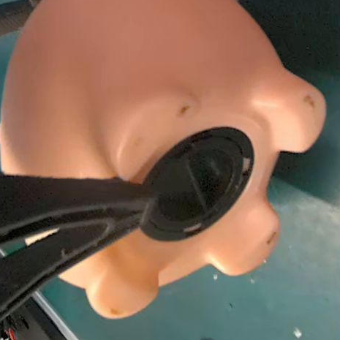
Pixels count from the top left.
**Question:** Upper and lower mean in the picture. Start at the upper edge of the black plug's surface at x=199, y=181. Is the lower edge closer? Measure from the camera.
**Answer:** No.

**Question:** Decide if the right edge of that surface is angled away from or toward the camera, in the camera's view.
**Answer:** Away.

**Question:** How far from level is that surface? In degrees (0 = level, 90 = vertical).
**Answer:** 68°.

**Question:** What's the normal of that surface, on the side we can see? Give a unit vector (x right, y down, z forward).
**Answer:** [0.38, 0.44, -0.82]

